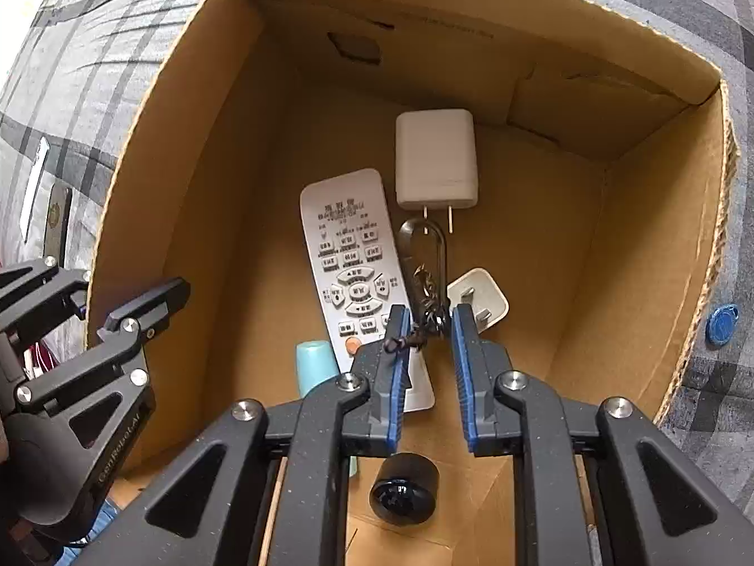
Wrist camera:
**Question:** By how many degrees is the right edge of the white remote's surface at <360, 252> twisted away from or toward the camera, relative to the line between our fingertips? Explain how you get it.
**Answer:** Normal (right, down, forward): (-0.20, 0.11, -0.97)
Line between the fingertips: (0.99, 0.02, -0.15)
Result: 3° toward the camera.

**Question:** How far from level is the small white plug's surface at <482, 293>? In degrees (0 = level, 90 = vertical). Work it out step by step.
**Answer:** Normal (right, down, forward): (-0.26, 0.04, -0.96)
Up: (-0.24, 0.06, -0.97)
Result: 2°.

